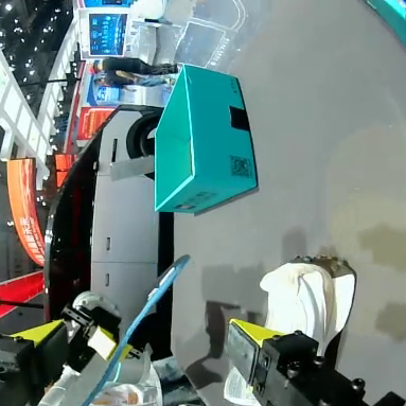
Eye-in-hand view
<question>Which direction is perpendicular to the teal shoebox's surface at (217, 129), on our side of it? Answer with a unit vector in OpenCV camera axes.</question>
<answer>(0.40, -0.21, -0.89)</answer>
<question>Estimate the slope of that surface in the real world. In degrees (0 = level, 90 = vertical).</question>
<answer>90 deg.</answer>
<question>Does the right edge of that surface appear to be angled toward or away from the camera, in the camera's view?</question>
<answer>Away.</answer>
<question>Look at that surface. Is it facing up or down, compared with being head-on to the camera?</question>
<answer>Up.</answer>
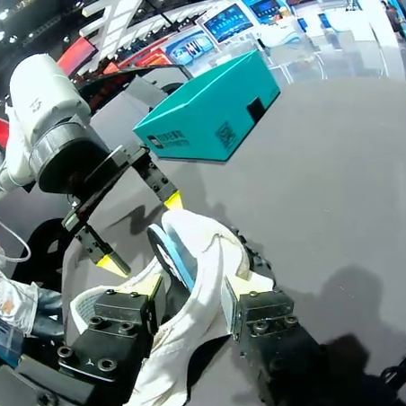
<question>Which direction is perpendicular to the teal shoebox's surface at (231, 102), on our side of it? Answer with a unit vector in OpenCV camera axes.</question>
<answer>(0.58, 0.23, -0.78)</answer>
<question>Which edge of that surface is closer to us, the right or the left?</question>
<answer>Left.</answer>
